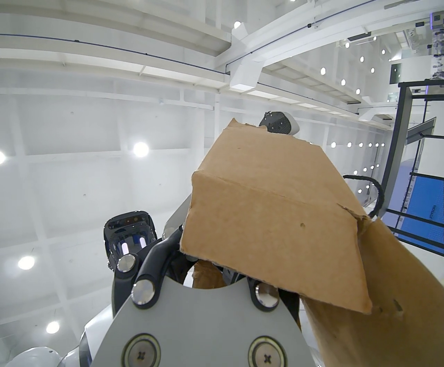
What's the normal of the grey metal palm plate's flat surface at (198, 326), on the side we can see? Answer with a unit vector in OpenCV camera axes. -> x=0.07, y=-0.66, z=-0.75
